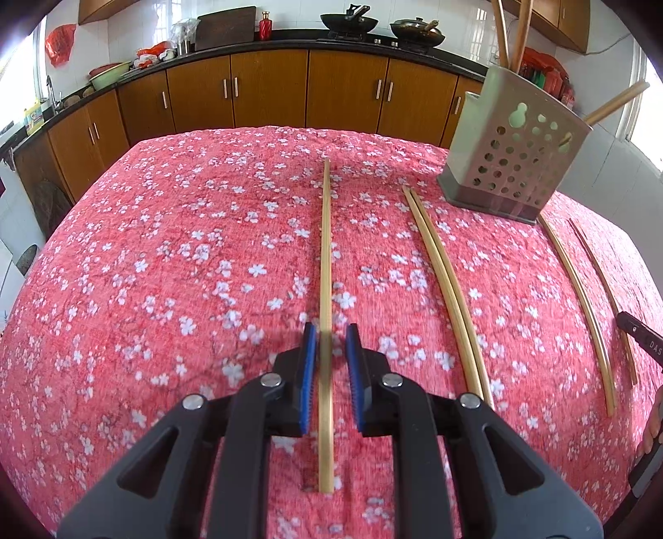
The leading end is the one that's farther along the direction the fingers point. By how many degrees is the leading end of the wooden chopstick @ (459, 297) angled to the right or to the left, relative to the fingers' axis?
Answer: 4° left
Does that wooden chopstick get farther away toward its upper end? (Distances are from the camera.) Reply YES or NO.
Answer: YES
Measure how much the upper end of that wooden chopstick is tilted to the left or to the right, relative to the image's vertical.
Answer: 19° left
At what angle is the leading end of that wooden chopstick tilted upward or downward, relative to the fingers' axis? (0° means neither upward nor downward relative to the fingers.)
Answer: 37° up
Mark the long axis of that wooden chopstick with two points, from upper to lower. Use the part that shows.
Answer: (412, 188) and (490, 410)
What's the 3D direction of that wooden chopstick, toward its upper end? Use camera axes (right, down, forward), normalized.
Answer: (-0.06, -0.78, 0.62)
